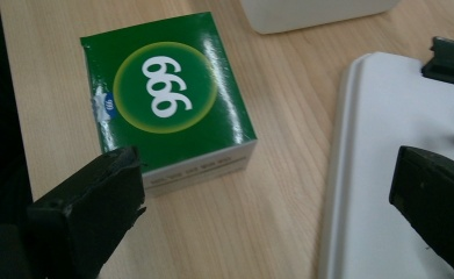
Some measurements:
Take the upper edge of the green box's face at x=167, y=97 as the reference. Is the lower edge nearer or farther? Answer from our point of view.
nearer
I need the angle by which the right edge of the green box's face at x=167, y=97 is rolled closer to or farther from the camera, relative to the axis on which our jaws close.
farther by 4°
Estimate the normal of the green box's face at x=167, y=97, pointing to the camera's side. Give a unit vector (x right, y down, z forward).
[0.01, -0.28, -0.96]
